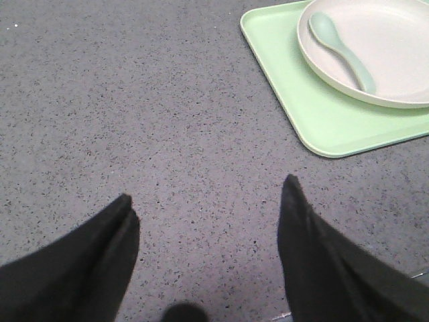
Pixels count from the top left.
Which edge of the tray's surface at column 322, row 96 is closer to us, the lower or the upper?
the lower edge
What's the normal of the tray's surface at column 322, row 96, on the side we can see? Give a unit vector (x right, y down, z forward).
[0.00, -0.53, -0.85]
